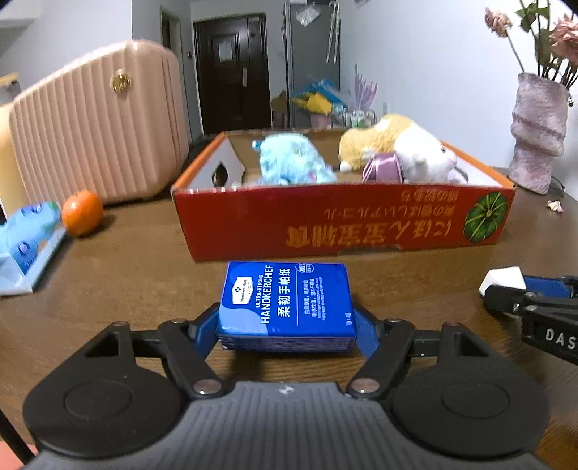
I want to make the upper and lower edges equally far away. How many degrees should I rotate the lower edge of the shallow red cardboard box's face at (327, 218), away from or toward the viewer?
Turn it 33° toward the viewer.
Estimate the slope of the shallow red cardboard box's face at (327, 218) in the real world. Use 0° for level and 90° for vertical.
88°.
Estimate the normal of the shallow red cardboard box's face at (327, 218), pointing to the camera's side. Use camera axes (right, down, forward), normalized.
[0.04, 0.58, -0.81]
